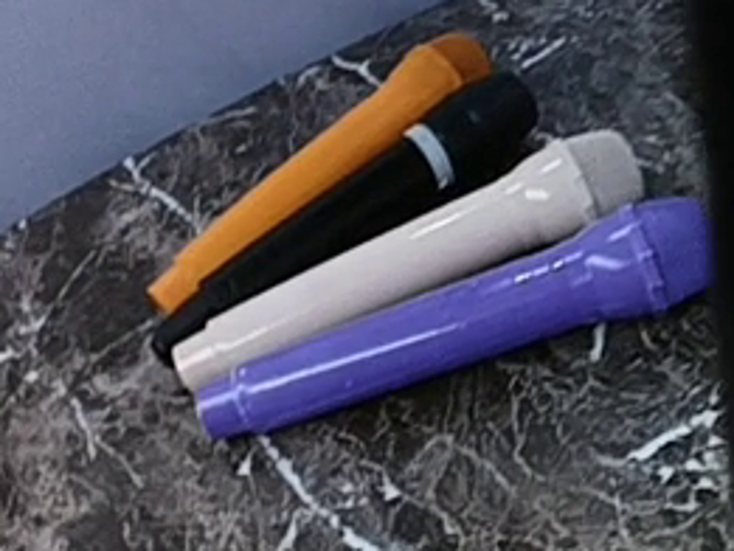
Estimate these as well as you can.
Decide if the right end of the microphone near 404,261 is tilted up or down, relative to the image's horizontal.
Up.
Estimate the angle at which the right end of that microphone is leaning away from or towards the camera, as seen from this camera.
0°.
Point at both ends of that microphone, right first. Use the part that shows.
635,160 and 175,367
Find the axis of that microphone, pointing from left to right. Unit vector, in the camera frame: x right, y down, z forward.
[0.91, -0.40, -0.05]
